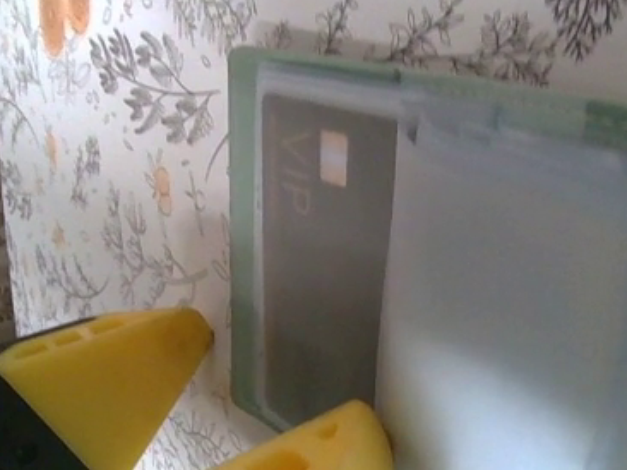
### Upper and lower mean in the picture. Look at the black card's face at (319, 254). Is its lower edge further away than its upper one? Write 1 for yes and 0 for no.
1

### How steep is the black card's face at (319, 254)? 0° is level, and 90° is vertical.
3°

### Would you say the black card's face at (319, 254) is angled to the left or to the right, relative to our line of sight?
left

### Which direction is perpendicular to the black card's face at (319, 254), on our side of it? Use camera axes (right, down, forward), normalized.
[-0.83, 0.15, -0.53]

